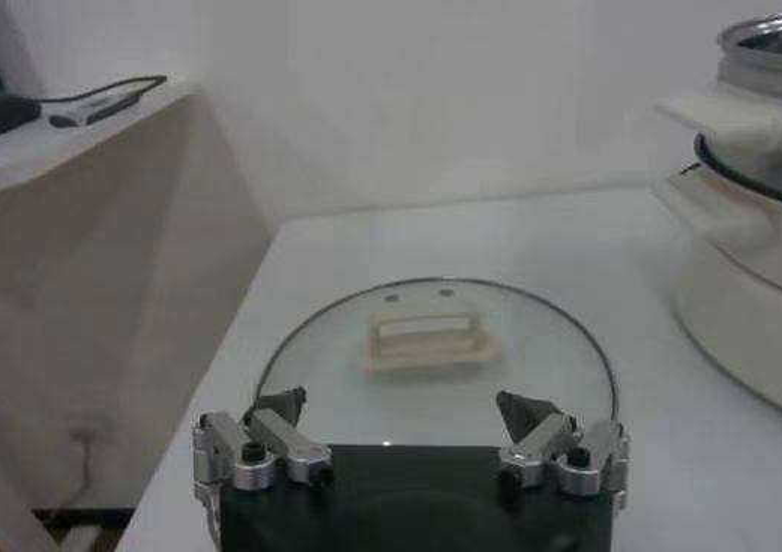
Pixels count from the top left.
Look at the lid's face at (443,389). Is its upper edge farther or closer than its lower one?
Farther

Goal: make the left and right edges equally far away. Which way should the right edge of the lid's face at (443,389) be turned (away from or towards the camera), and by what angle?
Turn it 4 deg away from the camera

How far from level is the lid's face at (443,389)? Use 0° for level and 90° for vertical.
2 deg

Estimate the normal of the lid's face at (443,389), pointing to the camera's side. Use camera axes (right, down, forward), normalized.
(-0.12, -0.82, -0.55)

